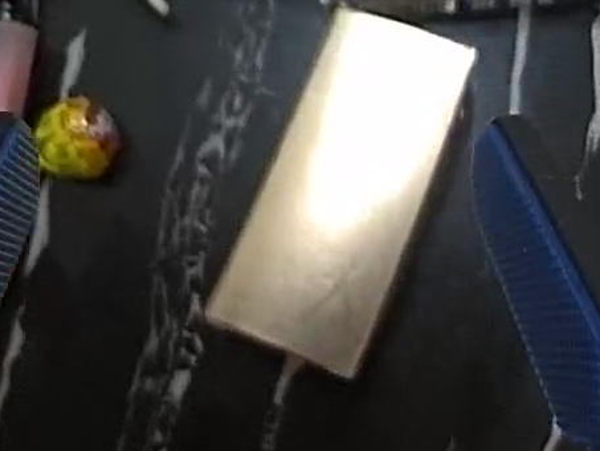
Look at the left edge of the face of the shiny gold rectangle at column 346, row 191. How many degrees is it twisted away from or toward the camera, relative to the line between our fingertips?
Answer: Away by 12°.
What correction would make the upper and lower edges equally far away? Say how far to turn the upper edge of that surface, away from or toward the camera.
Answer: Turn it toward the camera by 8°.
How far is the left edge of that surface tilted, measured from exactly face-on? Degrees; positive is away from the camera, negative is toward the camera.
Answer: 6
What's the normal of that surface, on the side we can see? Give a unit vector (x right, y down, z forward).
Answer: x=-0.15, y=-0.10, z=-0.98
